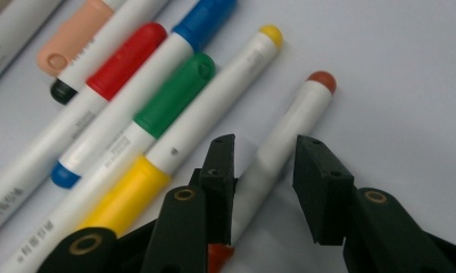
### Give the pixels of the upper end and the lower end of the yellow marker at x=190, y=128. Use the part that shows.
x=278, y=30 and x=93, y=237

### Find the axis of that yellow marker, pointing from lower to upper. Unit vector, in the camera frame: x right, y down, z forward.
[0.64, -0.75, 0.16]

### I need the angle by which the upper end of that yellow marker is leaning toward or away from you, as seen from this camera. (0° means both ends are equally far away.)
Away by 7°.

